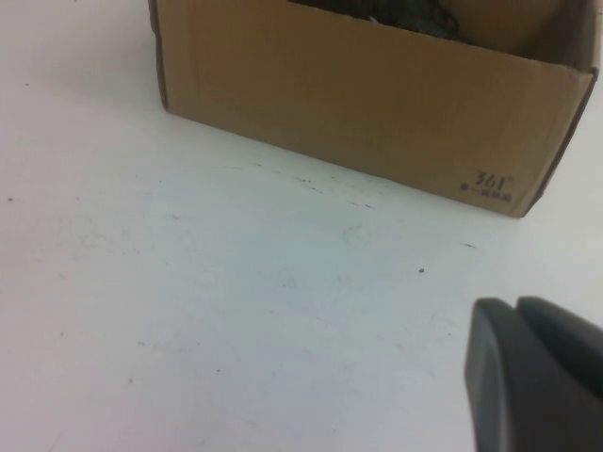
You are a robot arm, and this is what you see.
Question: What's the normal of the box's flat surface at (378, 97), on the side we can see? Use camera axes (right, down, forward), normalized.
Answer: (-0.36, 0.64, -0.68)

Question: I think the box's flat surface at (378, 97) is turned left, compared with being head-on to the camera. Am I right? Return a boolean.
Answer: true

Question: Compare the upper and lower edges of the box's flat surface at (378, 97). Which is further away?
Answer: lower

